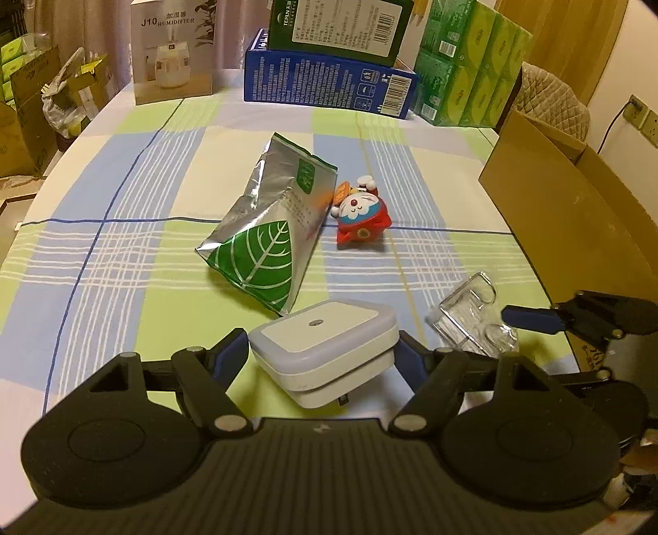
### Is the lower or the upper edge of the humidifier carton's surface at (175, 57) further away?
The lower edge.

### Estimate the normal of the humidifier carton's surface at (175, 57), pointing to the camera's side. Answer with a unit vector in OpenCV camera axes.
[0.35, 0.78, -0.51]

